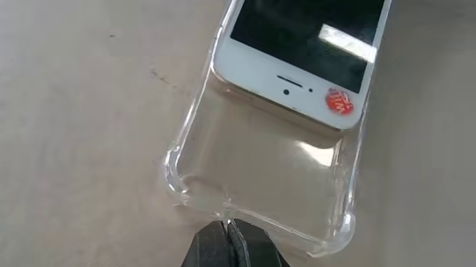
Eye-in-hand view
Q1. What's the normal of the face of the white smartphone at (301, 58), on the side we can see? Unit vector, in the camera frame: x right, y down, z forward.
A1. [0.25, -0.47, -0.85]

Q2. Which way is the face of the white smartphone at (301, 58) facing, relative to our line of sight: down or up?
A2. up

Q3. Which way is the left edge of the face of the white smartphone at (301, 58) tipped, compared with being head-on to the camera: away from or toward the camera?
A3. toward the camera

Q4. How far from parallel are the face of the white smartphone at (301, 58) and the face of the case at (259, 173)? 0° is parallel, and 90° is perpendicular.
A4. 3 degrees

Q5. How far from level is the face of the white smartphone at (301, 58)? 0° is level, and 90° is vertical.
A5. 4 degrees

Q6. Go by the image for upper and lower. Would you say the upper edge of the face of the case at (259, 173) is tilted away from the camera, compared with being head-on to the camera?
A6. yes

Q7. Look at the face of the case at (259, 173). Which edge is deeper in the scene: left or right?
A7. the right edge

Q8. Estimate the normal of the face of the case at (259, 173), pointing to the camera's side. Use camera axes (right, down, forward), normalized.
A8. [0.27, -0.50, -0.83]

